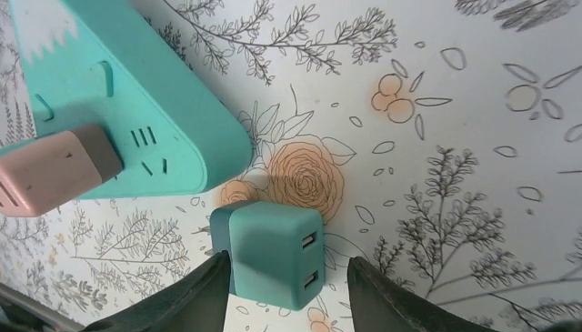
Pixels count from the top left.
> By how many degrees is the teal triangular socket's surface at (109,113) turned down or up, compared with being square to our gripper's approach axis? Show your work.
Normal (right, down, forward): x=-0.52, y=0.33, z=-0.79
Fingers: x=0.01, y=-0.66, z=0.75
Result: 19 deg up
